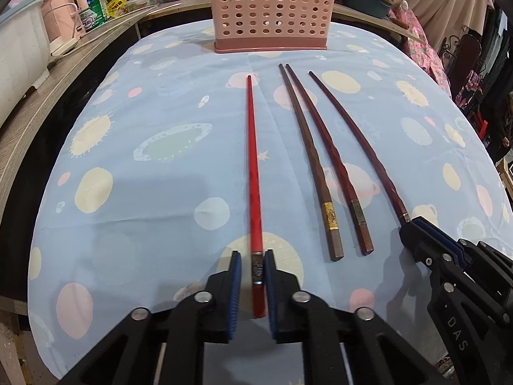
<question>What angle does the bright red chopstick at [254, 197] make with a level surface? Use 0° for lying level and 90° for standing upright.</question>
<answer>0°.</answer>
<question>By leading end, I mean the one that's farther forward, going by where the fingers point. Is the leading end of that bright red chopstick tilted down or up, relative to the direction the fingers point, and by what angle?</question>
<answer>Up by 48°.</answer>
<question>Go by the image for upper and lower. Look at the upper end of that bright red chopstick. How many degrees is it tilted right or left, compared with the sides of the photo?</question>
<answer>Left by 3°.</answer>
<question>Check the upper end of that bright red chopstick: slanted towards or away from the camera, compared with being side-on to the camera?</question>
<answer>Away from the camera.</answer>
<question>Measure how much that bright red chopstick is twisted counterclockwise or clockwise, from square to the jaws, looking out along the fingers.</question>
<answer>Counterclockwise by 3°.</answer>
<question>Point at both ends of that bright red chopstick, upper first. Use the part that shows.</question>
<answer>[248, 76] and [259, 318]</answer>
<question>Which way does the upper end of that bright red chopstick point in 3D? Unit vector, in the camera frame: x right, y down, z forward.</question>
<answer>x=-0.04, y=-0.87, z=0.49</answer>
